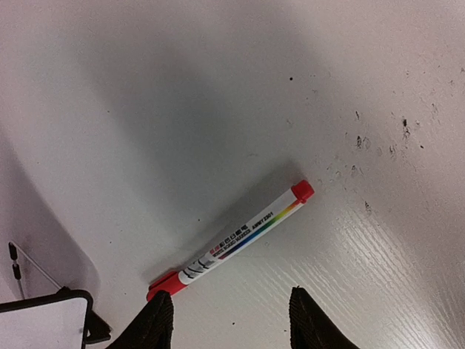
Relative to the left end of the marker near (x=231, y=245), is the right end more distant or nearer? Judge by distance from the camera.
nearer

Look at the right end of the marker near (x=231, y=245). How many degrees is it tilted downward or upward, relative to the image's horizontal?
upward by 35°

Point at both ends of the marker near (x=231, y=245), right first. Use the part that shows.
(x=311, y=186) and (x=147, y=299)

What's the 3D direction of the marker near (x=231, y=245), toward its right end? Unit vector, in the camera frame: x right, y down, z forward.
x=0.70, y=-0.61, z=-0.37

